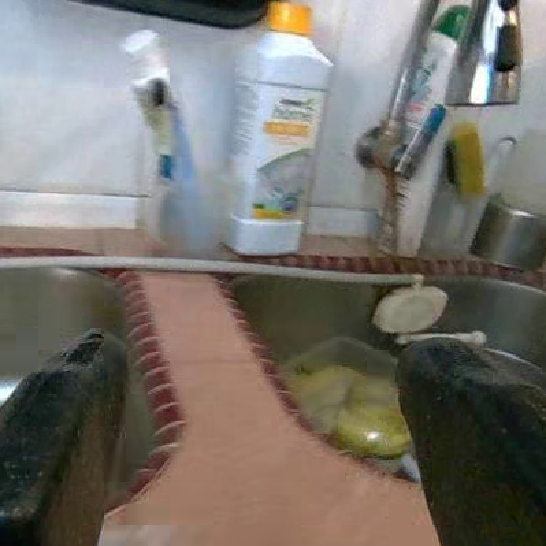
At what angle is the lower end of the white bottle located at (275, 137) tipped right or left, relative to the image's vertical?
left by 7°

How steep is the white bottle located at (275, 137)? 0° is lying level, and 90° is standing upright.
86°

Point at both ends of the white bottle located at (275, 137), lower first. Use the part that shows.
(262, 255) and (291, 2)

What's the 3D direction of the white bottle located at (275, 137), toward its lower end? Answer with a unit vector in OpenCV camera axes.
[-0.11, 0.95, 0.30]

